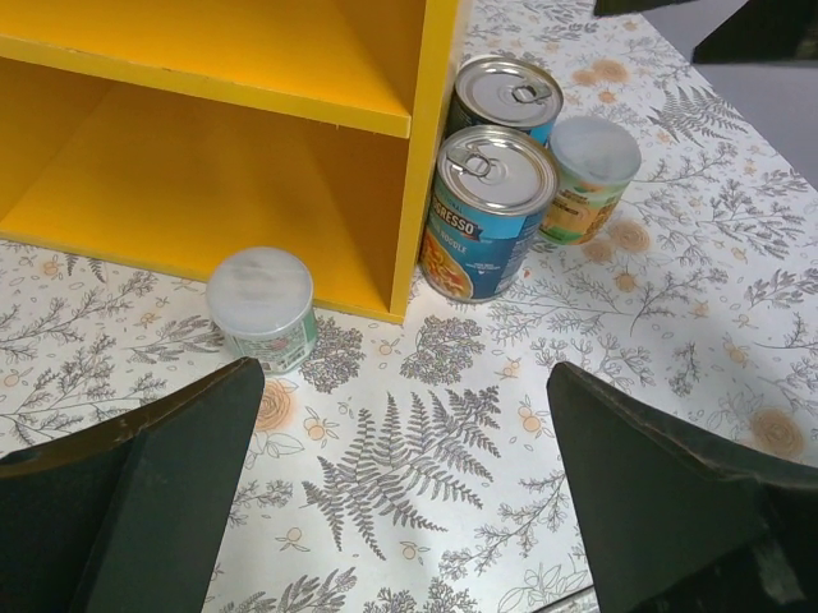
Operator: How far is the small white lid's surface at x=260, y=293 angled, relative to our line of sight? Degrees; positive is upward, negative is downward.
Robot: 30
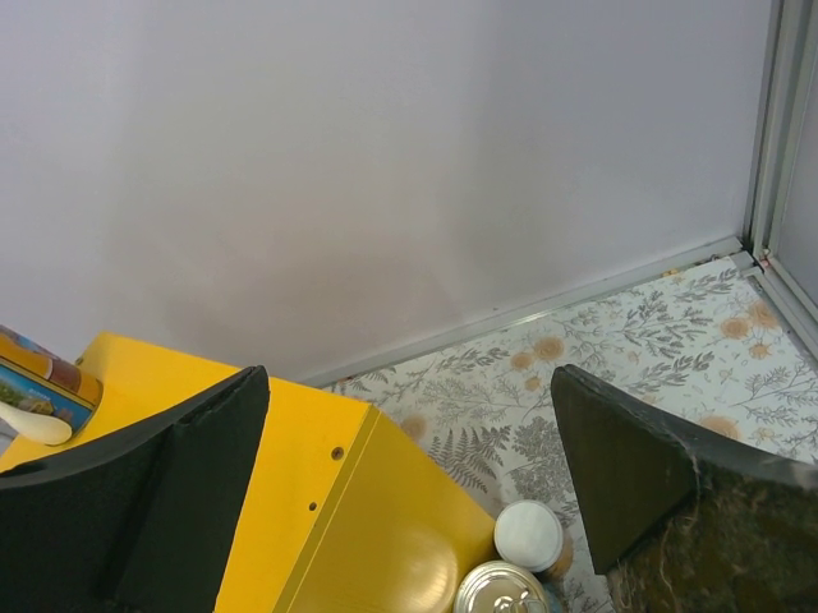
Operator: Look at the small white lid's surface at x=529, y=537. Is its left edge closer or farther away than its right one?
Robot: farther away
